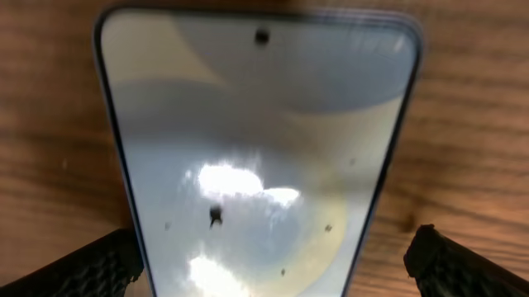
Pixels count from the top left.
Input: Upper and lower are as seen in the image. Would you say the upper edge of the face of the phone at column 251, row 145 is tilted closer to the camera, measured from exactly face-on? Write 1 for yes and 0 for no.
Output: 1
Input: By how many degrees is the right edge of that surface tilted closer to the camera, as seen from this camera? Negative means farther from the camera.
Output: 0
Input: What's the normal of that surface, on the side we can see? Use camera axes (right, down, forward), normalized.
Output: x=0.04, y=0.44, z=-0.90
